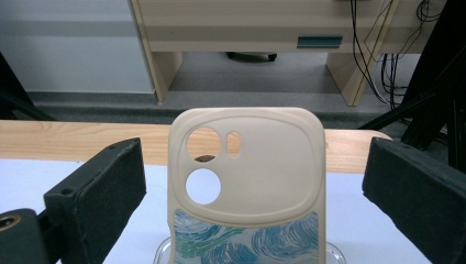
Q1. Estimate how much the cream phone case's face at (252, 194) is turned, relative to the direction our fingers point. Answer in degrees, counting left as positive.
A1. 4

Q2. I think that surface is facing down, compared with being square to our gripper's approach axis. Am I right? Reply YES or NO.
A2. NO

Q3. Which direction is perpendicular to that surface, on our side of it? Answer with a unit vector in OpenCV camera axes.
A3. [-0.06, -0.10, -0.99]

